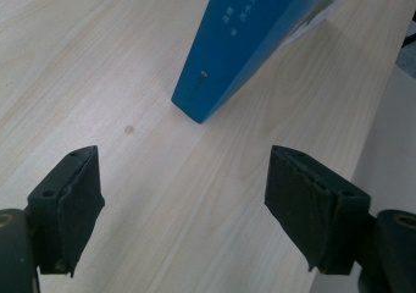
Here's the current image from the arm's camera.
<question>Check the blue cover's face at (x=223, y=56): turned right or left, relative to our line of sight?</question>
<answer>Left</answer>
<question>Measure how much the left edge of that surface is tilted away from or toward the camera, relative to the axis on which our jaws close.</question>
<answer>38 degrees away from the camera</answer>
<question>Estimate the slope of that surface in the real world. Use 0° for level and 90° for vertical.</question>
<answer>90 degrees</answer>
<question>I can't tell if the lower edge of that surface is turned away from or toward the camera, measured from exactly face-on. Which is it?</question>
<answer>Away from the camera</answer>
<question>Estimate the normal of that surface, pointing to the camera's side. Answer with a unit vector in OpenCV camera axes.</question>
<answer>x=-0.54, y=0.70, z=-0.46</answer>
